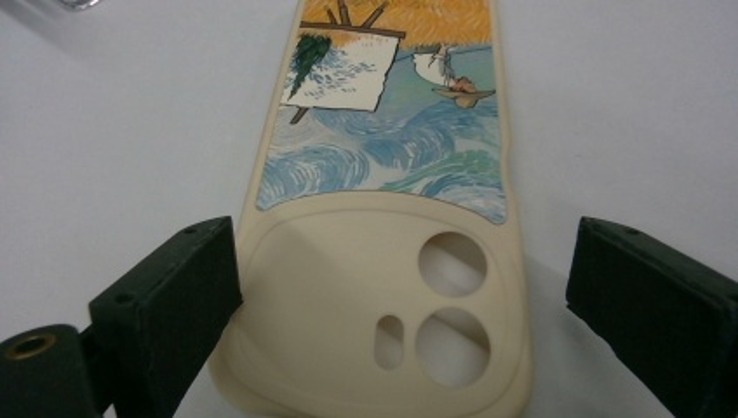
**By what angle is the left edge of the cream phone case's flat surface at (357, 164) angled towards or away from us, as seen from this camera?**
Away by 5°

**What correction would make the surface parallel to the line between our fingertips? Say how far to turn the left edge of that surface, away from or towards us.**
Turn it towards us by 3°

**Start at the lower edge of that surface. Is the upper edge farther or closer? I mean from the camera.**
Farther

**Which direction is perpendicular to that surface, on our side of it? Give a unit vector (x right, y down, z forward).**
[-0.04, -0.42, -0.91]

